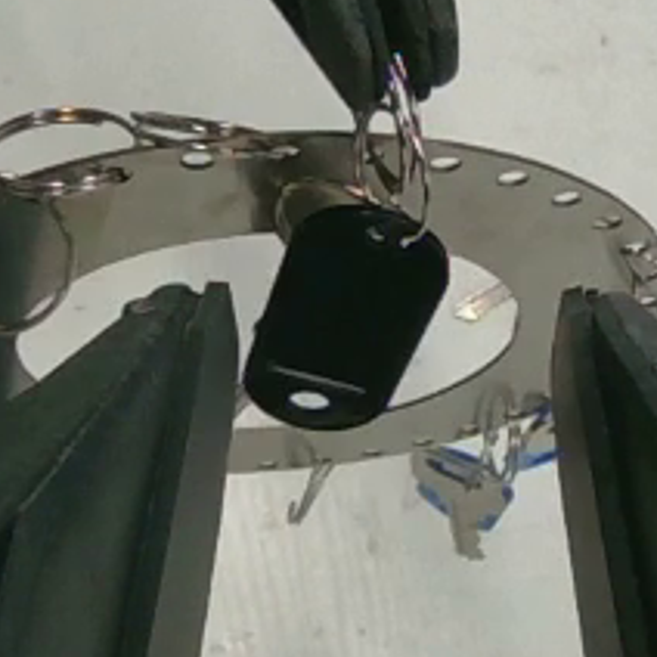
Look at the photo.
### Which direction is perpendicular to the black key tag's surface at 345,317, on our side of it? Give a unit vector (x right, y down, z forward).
x=-0.04, y=0.16, z=-0.99

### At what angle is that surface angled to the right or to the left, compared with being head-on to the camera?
to the left by 2 degrees

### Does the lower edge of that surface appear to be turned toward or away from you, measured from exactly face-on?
away from me

